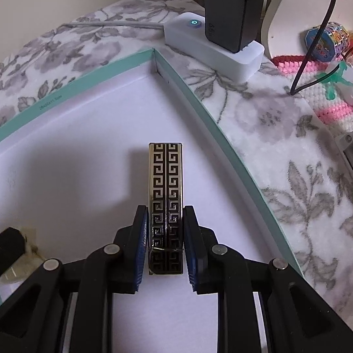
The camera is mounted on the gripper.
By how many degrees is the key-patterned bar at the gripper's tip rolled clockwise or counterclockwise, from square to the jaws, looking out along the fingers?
0 degrees
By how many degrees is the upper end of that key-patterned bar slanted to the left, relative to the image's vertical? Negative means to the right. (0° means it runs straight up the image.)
0
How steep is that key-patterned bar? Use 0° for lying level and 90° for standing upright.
13 degrees
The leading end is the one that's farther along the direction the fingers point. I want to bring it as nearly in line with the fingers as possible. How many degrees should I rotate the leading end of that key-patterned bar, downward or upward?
turn it 65 degrees down
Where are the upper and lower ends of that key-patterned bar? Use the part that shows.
(x=165, y=142) and (x=166, y=275)
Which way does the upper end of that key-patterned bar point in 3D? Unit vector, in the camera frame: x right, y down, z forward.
(-0.01, -1.00, 0.09)
